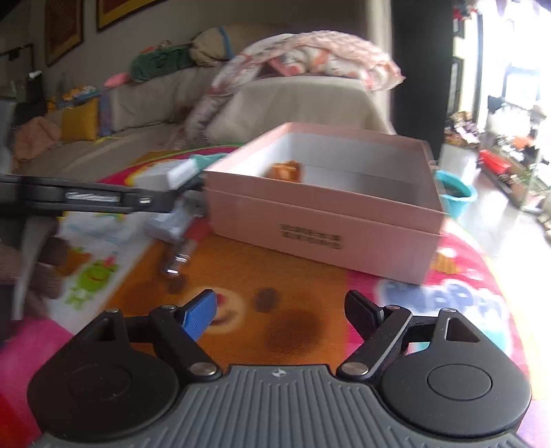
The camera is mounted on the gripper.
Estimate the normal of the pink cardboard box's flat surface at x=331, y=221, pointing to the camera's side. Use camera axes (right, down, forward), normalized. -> (-0.41, 0.50, -0.76)
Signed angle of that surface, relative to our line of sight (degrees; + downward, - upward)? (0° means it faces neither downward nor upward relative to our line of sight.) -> 31
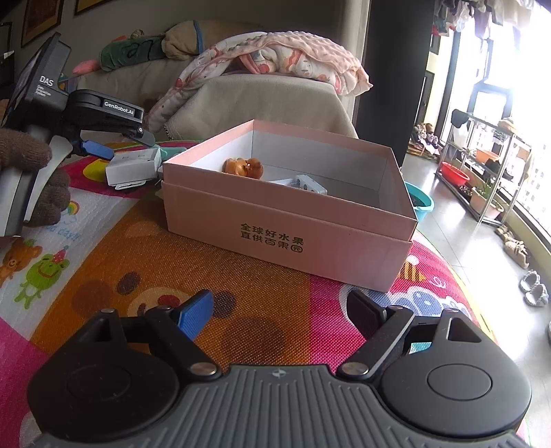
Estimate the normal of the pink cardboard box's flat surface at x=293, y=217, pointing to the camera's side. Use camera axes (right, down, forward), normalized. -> (-0.29, 0.48, -0.83)
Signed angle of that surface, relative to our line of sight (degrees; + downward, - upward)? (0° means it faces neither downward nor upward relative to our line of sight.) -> 28
